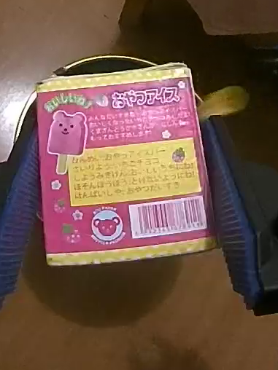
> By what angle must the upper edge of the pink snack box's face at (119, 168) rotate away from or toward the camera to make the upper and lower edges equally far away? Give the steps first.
Normal (right, down, forward): (-0.01, -0.16, -0.99)
Result: turn it toward the camera by 11°
